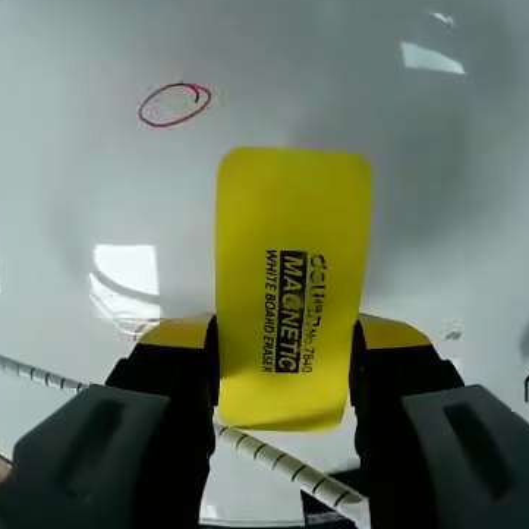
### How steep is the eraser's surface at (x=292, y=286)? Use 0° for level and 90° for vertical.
4 deg

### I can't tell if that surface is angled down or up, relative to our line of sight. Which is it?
down

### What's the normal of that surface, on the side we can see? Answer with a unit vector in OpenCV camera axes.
x=-0.06, y=0.22, z=-0.97

